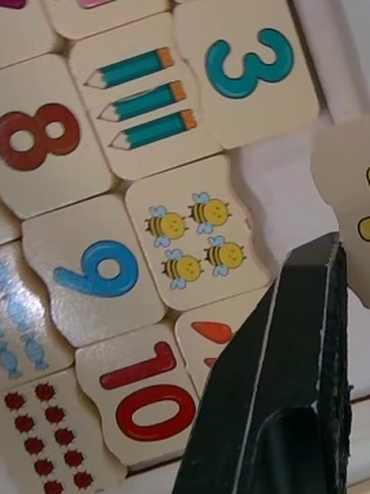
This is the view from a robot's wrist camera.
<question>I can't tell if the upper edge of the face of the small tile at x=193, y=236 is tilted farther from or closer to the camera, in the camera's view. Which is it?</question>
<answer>closer</answer>
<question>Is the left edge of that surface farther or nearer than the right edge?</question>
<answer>farther</answer>
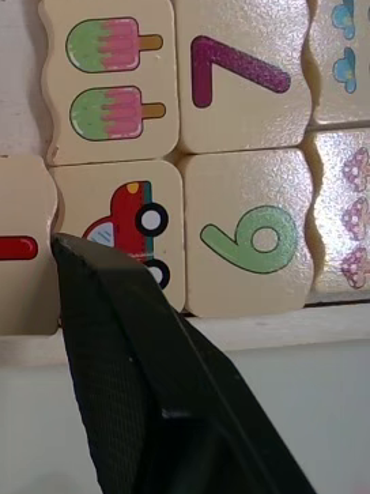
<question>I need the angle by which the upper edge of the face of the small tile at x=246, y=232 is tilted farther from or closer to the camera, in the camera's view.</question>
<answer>closer by 9°</answer>
